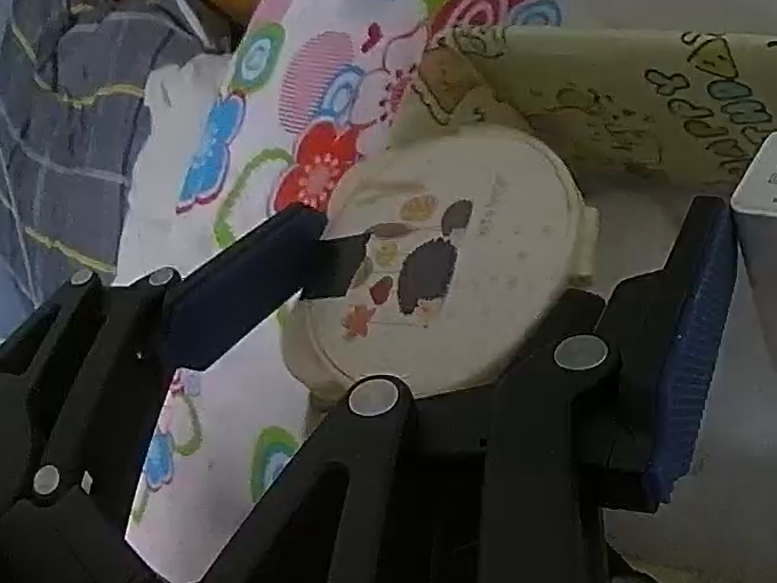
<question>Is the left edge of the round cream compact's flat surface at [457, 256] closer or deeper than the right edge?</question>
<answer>deeper</answer>
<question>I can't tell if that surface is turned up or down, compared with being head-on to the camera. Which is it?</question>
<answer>up</answer>
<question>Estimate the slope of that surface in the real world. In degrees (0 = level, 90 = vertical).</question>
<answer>14°</answer>
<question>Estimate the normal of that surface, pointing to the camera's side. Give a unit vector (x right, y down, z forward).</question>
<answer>[-0.57, -0.48, -0.67]</answer>
